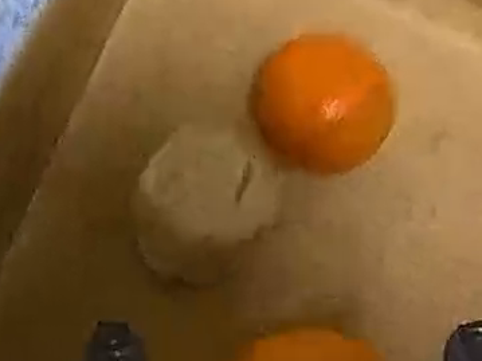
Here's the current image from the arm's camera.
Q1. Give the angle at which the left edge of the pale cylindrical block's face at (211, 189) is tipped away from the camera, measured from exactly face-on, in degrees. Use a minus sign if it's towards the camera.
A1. -17

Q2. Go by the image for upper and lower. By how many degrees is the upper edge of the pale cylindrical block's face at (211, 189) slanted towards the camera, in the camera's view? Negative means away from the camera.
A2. -17

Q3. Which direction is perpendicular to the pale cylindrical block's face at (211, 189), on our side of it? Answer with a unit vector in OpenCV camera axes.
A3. (0.32, -0.30, -0.90)

